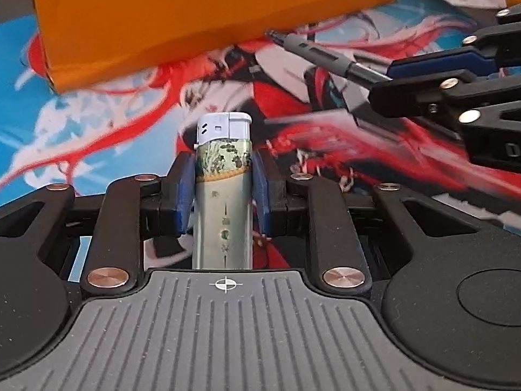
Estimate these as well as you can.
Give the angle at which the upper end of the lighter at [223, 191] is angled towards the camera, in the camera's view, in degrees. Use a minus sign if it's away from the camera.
-17
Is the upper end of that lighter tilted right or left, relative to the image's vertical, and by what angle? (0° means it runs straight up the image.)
2 degrees right.
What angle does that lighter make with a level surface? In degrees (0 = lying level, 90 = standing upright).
18 degrees.
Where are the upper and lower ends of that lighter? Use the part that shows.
[226, 112] and [220, 270]
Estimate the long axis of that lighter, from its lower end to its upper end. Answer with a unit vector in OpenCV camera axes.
(-0.01, -0.96, 0.28)
